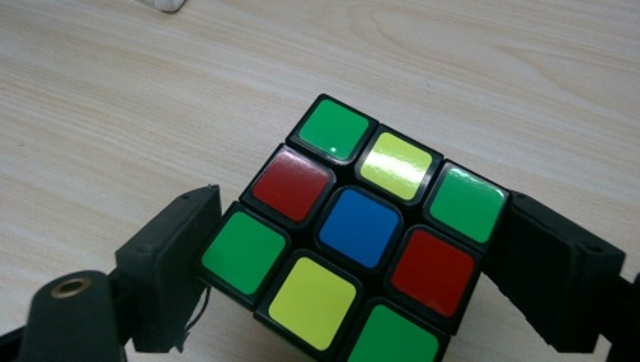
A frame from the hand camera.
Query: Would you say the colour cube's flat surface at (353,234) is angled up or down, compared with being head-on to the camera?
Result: Up
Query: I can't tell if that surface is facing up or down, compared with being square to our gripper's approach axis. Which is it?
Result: Up
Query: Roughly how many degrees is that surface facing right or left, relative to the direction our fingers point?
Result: 0 degrees
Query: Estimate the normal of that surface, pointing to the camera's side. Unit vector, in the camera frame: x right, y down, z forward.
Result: x=0.01, y=-0.39, z=-0.92
